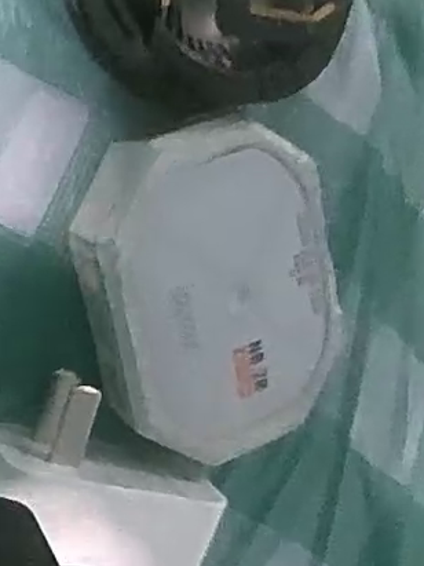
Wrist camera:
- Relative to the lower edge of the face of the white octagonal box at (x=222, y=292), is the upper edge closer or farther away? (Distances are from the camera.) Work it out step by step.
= Normal (right, down, forward): [0.48, 0.17, -0.86]
Result: closer
